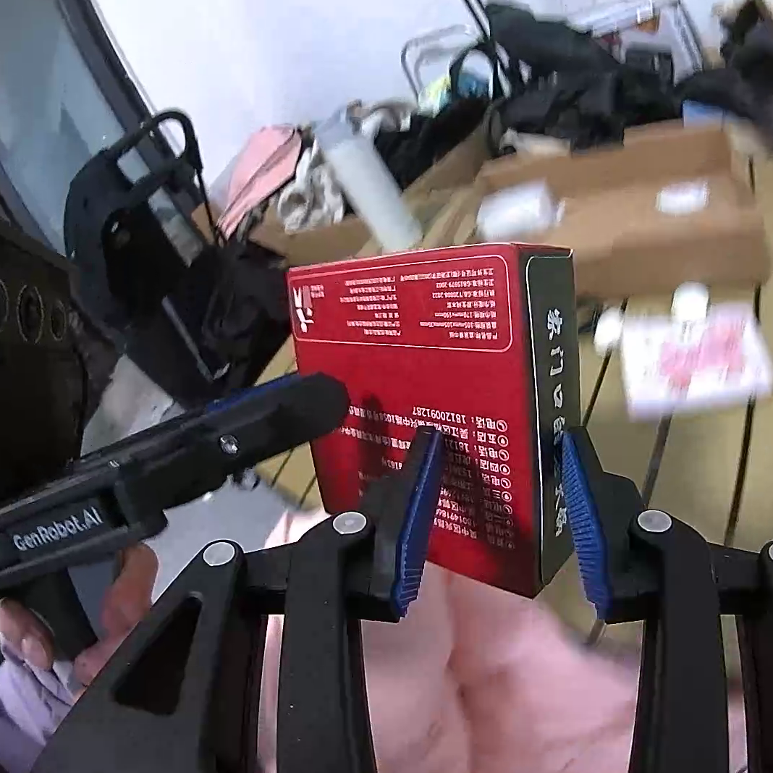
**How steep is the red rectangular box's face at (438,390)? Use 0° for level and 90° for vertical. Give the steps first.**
Normal (right, down, forward): (-0.69, 0.21, -0.69)
Up: (-0.54, -0.59, -0.60)
Result: 48 degrees

